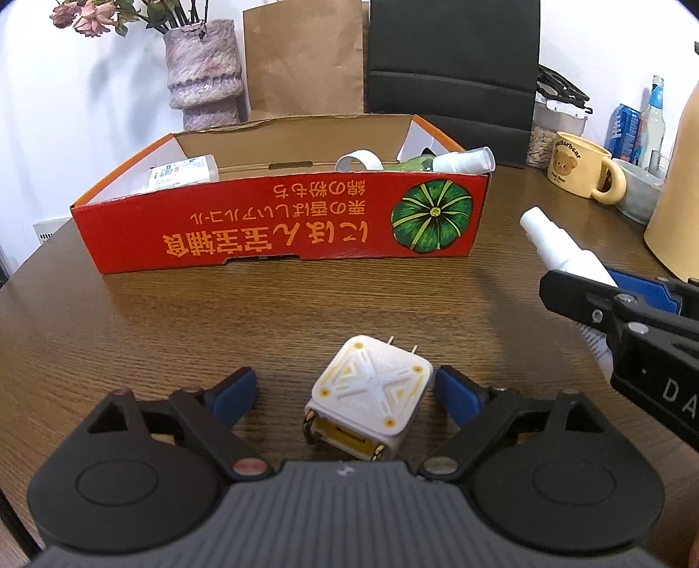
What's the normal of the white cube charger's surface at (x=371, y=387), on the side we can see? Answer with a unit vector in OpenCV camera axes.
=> x=-0.02, y=-0.73, z=-0.68
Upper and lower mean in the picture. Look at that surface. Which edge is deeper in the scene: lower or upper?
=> Upper.
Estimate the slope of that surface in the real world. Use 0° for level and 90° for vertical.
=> 4 deg.
